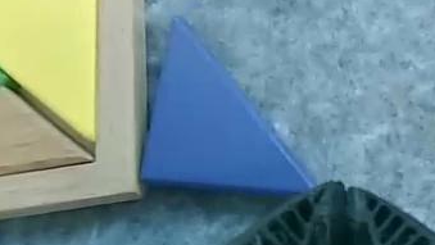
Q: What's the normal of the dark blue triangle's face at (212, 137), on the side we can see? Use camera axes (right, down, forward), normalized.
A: x=-0.29, y=-0.34, z=-0.89
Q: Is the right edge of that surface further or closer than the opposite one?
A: closer
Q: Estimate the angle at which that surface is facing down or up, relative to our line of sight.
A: 19 degrees up
